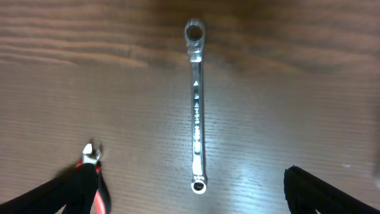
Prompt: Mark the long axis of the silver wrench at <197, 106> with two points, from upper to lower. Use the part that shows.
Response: <195, 19> and <199, 193>

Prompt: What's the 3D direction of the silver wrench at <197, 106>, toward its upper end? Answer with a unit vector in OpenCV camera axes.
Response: [-0.03, -0.97, -0.24]

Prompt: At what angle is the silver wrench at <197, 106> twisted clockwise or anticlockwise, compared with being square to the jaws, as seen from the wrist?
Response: 2 degrees anticlockwise.

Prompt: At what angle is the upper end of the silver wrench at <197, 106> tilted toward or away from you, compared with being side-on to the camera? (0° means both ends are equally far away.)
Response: 17 degrees toward.

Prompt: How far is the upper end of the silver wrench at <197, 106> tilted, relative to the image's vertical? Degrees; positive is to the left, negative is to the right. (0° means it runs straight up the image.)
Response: 1

